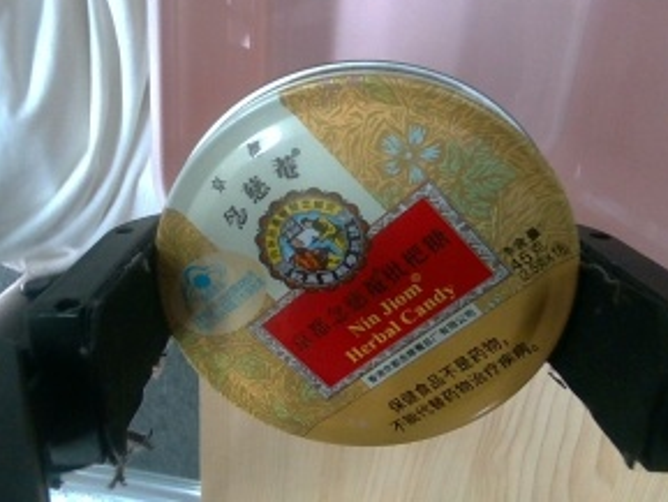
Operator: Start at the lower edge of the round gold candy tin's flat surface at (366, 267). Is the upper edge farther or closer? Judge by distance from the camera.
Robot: Closer
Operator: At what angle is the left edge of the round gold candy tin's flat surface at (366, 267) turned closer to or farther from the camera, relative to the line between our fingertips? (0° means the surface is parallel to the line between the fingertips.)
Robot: 4 deg farther
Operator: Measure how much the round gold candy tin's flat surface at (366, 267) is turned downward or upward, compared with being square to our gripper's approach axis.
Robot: 2 deg down
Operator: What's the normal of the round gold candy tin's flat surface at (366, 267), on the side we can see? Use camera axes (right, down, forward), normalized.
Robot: x=-0.01, y=0.39, z=-0.92
